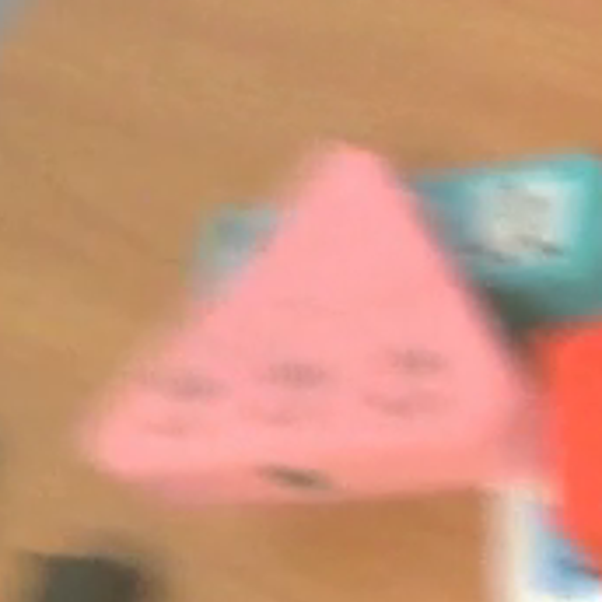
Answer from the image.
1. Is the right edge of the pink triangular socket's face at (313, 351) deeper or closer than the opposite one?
closer
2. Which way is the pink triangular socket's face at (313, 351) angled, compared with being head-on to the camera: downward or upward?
up
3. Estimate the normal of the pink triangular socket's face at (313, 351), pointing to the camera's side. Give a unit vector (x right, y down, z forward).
[-0.54, -0.53, -0.65]
